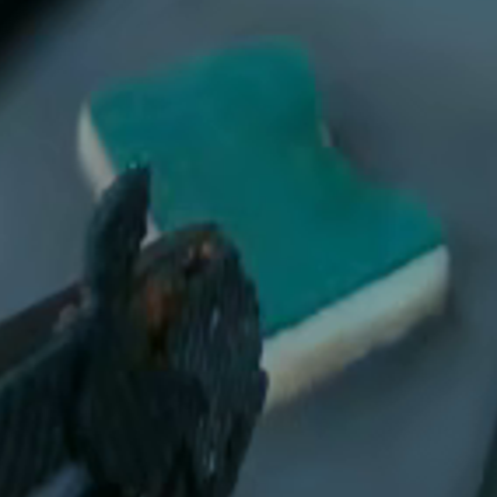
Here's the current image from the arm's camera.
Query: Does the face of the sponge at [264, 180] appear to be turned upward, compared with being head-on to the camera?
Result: Yes
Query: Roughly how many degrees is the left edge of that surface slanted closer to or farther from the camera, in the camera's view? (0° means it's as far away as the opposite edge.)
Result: Farther by 2°
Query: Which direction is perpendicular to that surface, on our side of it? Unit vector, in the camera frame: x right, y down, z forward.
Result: [-0.03, -0.62, -0.78]
